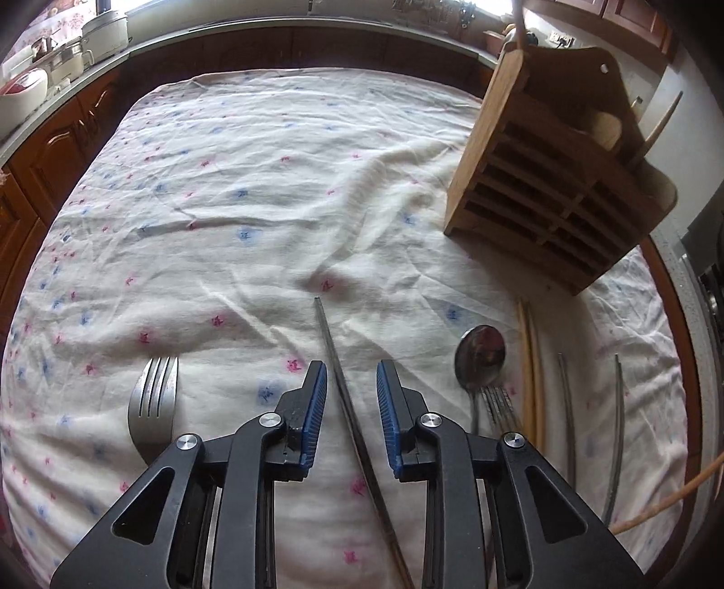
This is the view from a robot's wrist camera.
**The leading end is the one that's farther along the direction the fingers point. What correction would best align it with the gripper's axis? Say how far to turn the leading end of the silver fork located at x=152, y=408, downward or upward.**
turn it 35° downward

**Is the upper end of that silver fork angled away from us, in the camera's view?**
yes

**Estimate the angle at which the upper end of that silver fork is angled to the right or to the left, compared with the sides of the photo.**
9° to the right

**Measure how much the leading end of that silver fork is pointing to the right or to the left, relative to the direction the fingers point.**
6° to the left

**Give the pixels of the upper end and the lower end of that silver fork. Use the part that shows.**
x=164, y=352 and x=146, y=464

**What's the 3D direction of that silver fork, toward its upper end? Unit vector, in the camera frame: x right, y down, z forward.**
x=-0.12, y=-0.76, z=0.63

